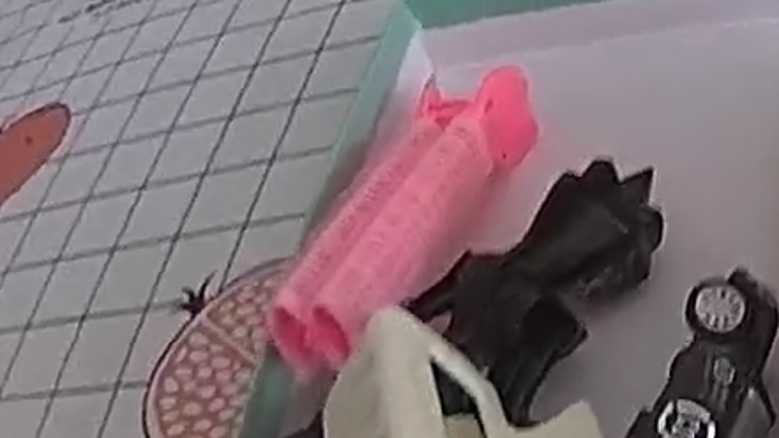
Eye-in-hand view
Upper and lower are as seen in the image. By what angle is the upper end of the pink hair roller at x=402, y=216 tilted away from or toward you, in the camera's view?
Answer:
Away by 48°.
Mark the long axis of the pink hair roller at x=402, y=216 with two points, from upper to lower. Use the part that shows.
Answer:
x=531, y=78 and x=281, y=359
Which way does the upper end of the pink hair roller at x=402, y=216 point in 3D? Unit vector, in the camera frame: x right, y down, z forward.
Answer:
x=0.48, y=-0.51, z=0.72
